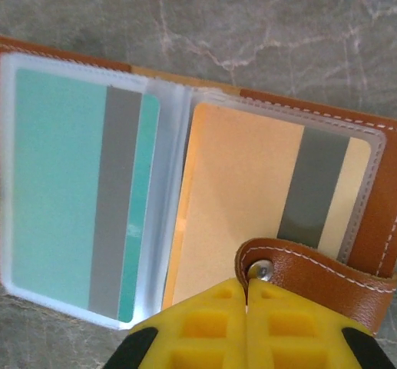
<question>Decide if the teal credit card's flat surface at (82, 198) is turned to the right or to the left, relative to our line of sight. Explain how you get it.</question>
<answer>Normal (right, down, forward): x=-0.39, y=0.21, z=-0.90
Result: Left.</answer>
